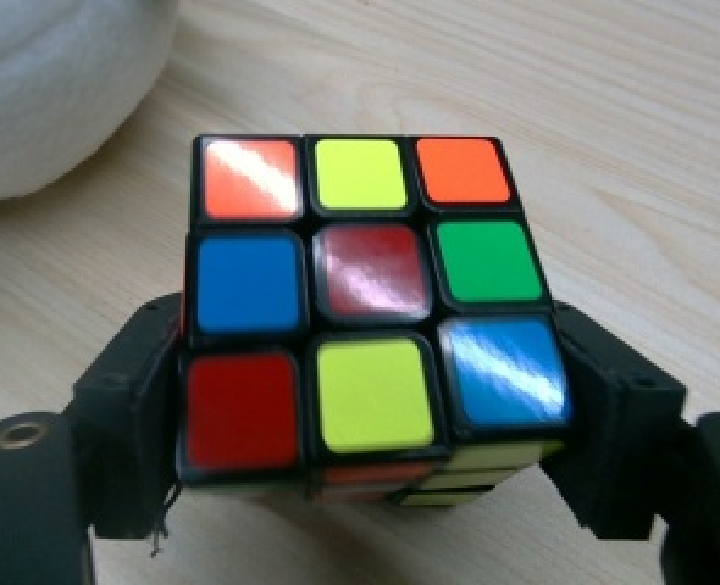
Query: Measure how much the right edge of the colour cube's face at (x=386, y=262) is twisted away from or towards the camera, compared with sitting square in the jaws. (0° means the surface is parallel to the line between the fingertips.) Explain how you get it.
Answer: Normal (right, down, forward): (0.14, -0.44, -0.89)
Line between the fingertips: (0.99, 0.01, 0.11)
Result: Away from the camera by 3 deg
